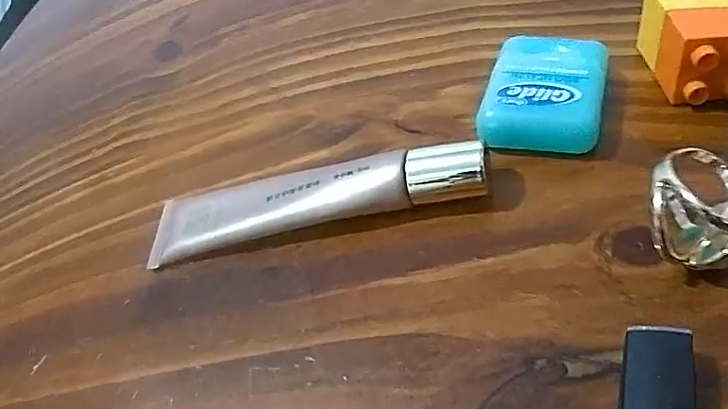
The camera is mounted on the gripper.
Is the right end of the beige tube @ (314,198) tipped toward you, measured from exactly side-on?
Yes
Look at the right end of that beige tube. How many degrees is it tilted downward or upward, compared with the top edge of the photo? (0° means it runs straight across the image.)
Up by 13°
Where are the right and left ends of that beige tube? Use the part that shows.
(490,164) and (143,246)
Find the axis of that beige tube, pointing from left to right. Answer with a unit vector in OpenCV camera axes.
x=0.91, y=-0.16, z=-0.38
